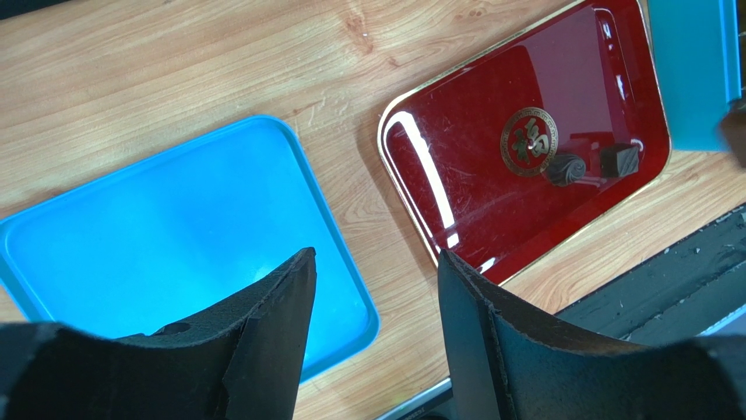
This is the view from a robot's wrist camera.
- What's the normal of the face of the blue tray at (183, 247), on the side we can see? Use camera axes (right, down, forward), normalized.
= [0.27, 0.18, -0.95]
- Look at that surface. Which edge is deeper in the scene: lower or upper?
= Lower
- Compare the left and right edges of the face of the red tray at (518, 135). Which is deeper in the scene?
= Right
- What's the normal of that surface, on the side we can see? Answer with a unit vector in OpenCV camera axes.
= [0.26, 0.18, -0.95]
